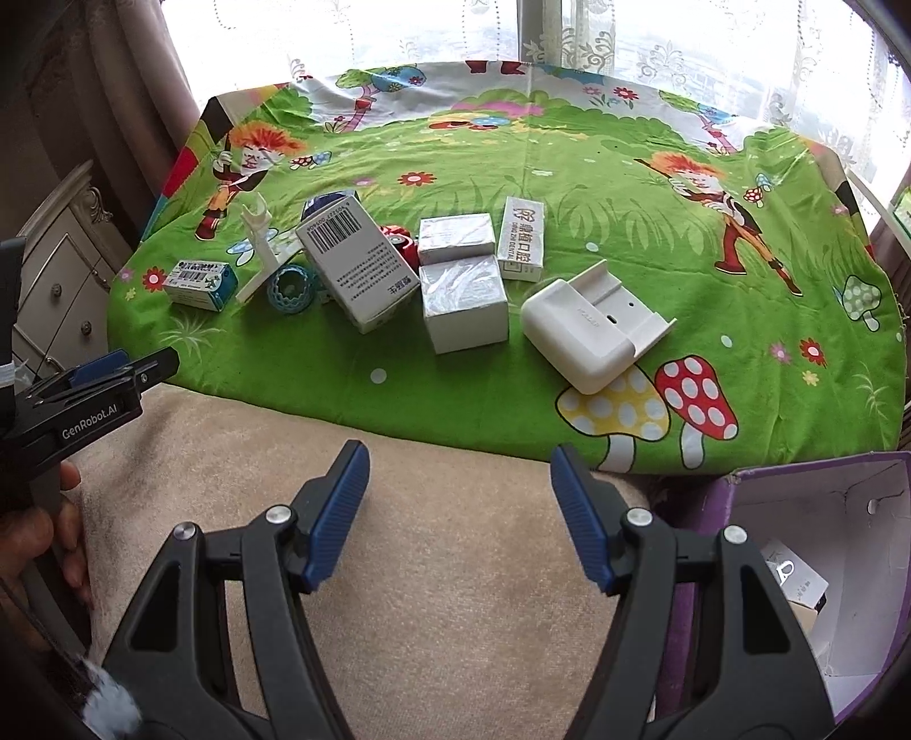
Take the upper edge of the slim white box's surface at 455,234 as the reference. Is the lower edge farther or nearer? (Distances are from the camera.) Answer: Nearer.
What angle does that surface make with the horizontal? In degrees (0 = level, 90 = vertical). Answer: 1 degree.
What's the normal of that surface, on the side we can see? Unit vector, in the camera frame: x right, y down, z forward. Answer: (-0.11, -0.51, -0.85)
